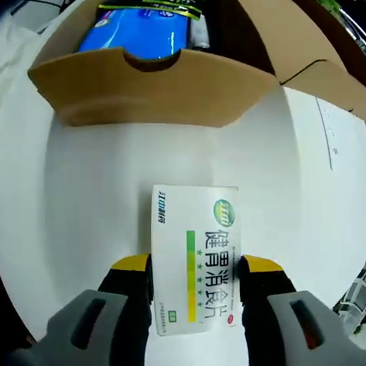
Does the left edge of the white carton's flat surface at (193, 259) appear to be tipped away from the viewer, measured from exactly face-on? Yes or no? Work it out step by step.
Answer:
Normal (right, down, forward): x=0.10, y=-0.25, z=-0.96
Result: no
